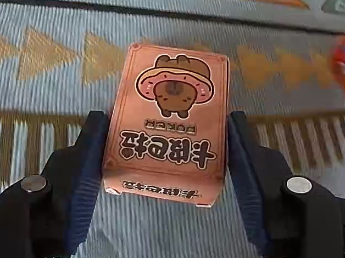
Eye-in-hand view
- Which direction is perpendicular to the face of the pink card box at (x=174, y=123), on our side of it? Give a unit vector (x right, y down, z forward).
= x=0.08, y=-0.45, z=-0.89
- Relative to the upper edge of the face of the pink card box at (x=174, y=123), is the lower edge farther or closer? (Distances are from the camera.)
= Closer
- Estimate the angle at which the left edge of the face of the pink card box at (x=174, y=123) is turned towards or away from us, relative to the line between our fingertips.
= Towards us by 3°
